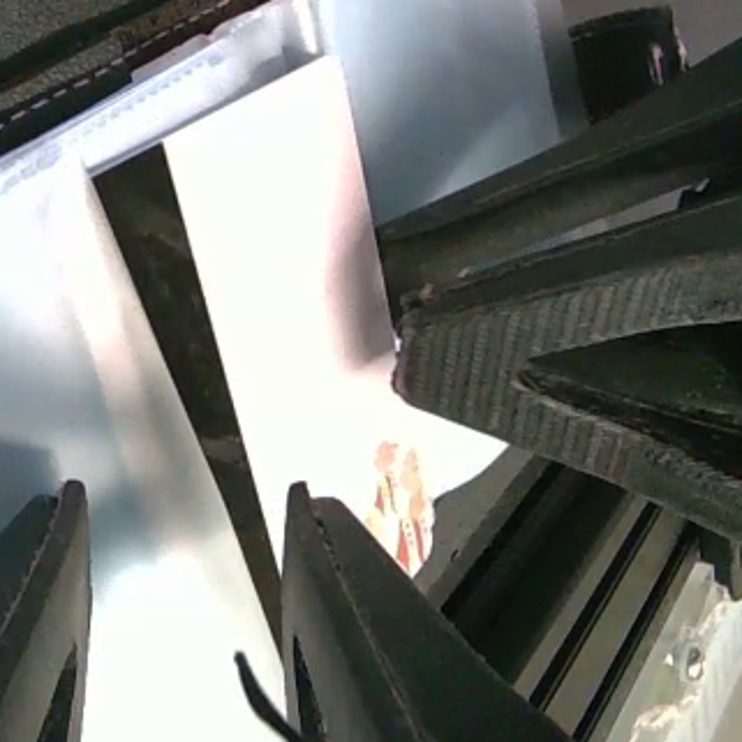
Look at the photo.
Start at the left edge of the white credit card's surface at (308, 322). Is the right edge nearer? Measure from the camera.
no
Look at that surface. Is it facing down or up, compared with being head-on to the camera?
down
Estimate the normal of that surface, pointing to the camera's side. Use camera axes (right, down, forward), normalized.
[0.82, 0.15, -0.56]
